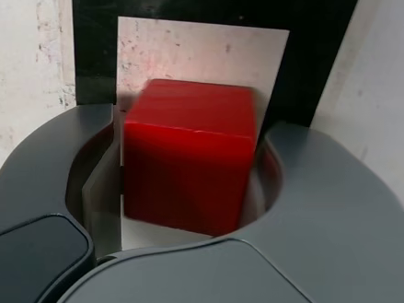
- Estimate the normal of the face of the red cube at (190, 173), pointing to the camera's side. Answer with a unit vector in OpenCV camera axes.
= x=-0.07, y=0.39, z=-0.92
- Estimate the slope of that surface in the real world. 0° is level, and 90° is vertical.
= 11°.
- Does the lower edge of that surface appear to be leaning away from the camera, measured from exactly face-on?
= Yes.
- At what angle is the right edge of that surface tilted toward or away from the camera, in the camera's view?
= 7° toward the camera.
